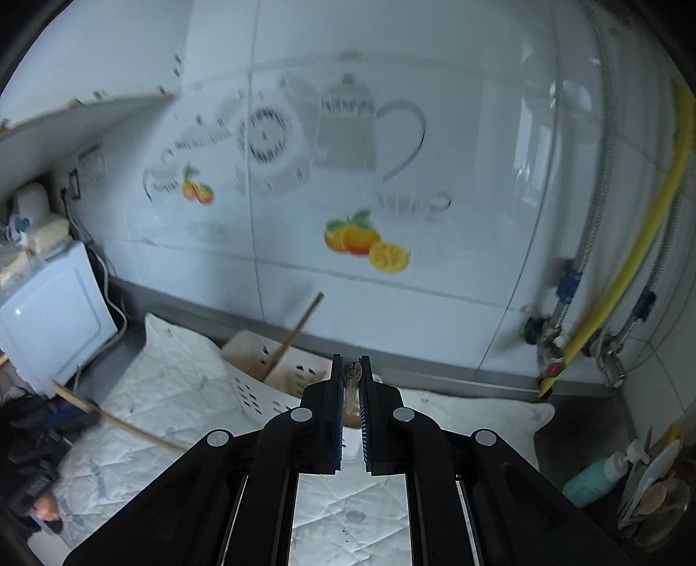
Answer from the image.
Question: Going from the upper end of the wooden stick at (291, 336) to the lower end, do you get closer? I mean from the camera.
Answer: No.

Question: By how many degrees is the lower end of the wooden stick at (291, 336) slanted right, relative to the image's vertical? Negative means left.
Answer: -36

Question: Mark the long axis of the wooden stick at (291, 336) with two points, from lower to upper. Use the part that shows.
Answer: (260, 379) and (323, 293)

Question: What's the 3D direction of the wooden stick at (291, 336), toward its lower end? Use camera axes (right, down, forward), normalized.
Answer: x=-0.58, y=0.73, z=0.36

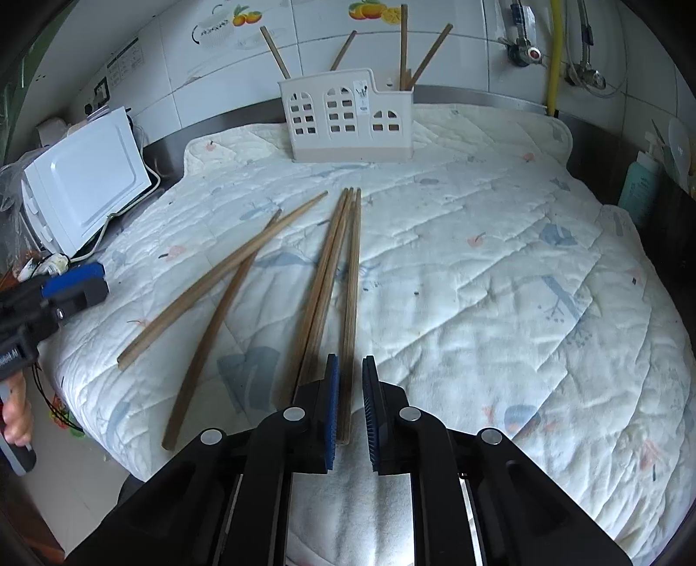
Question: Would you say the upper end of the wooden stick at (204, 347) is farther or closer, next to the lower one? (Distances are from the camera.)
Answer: Farther.

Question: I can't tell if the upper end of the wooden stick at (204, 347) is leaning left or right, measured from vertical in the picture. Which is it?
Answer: Right.

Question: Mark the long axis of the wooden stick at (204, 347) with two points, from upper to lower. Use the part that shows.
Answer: (254, 248) and (167, 450)

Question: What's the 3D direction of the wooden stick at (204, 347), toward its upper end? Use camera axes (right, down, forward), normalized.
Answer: x=0.10, y=-0.69, z=0.72

